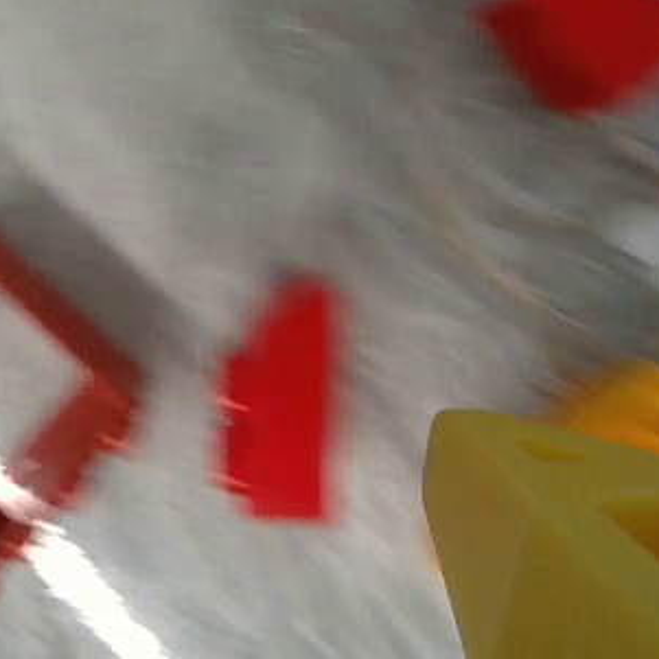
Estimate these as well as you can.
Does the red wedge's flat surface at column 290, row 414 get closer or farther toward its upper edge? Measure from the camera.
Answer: closer
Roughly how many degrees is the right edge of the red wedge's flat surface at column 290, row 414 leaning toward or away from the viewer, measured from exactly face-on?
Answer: 3 deg away from the viewer
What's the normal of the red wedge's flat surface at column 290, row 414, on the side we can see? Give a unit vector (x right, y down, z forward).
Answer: x=0.10, y=0.20, z=-0.98
